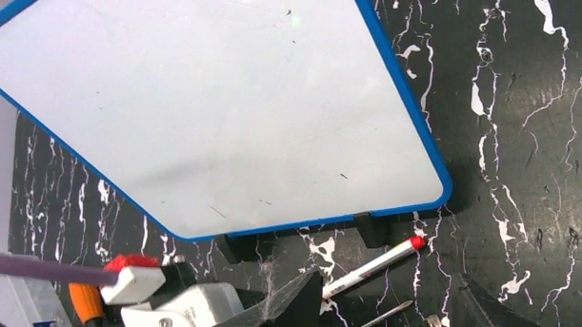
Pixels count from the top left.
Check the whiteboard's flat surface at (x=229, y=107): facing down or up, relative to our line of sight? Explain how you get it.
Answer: Normal (right, down, forward): (-0.39, 0.65, -0.65)
Result: down
